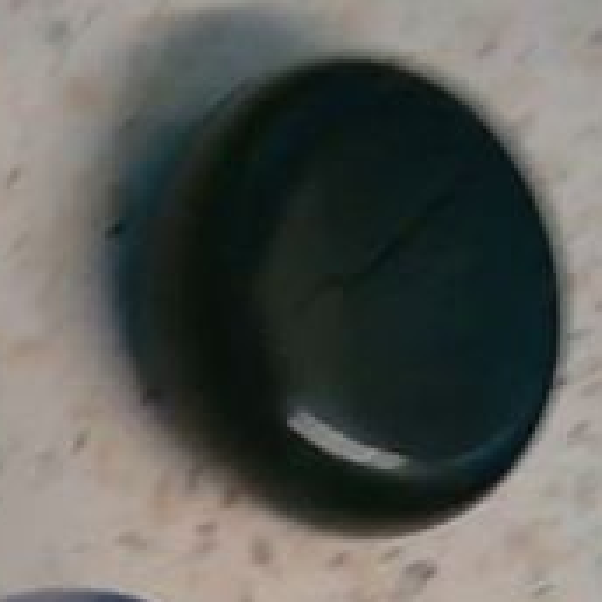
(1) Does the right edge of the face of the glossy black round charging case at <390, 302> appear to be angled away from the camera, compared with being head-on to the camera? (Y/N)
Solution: Y
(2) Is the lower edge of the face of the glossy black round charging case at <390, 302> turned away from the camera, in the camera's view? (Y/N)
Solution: N
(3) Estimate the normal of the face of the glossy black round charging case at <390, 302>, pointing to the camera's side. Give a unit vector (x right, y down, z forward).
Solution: [0.61, -0.18, -0.77]
